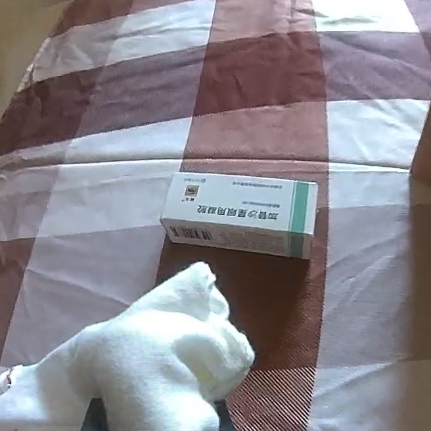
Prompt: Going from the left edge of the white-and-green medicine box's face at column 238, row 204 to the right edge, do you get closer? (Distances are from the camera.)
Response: yes

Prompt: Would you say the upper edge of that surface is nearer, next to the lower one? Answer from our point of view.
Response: no

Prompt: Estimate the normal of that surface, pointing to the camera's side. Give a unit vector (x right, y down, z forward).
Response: x=-0.17, y=-0.50, z=-0.85

